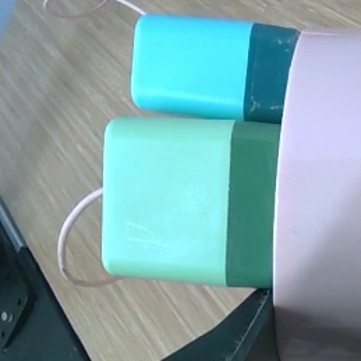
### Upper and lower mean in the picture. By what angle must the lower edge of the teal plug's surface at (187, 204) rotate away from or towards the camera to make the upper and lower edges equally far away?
Turn it 1 deg away from the camera.

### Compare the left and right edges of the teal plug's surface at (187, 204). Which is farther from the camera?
The left edge.

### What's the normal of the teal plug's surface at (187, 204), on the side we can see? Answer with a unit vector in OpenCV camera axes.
(-0.47, -0.06, -0.88)

